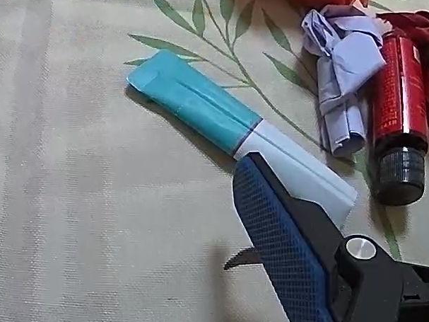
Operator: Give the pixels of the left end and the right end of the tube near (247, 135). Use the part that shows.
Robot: (137, 62) and (354, 207)
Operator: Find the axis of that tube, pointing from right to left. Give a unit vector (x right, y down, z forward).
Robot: (-0.80, -0.57, 0.19)
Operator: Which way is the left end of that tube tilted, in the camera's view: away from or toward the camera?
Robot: away
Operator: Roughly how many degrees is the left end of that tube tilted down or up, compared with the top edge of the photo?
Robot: up by 34°
